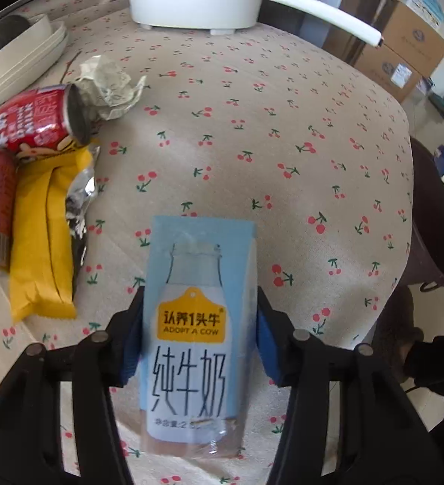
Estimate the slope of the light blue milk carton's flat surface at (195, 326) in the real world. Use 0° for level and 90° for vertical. 3°
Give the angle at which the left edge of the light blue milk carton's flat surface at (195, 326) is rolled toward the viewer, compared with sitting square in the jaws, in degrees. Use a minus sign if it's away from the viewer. -1
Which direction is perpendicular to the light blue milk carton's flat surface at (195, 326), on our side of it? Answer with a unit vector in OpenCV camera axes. (0.09, -0.33, -0.94)
